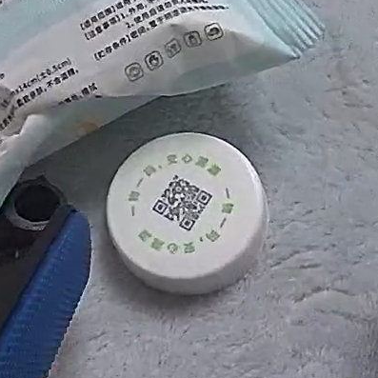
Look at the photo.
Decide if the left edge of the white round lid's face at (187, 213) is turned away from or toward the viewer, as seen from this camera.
Away.
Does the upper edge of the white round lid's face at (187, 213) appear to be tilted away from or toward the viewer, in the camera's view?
Away.
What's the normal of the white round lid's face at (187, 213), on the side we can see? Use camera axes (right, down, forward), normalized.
(-0.15, -0.32, -0.94)
